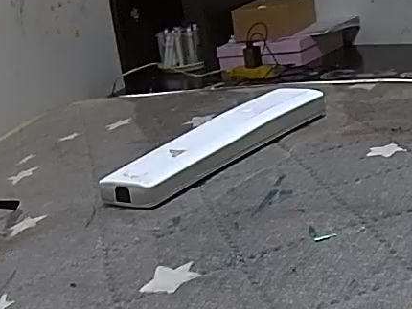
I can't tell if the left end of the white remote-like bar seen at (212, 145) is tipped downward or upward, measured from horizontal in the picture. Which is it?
Downward.
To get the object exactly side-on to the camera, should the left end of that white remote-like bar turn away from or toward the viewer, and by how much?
Turn it away from the viewer by 41°.
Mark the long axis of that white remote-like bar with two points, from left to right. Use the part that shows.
(105, 204) and (321, 91)
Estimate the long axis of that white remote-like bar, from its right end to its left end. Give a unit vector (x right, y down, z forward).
[-0.69, 0.36, -0.63]
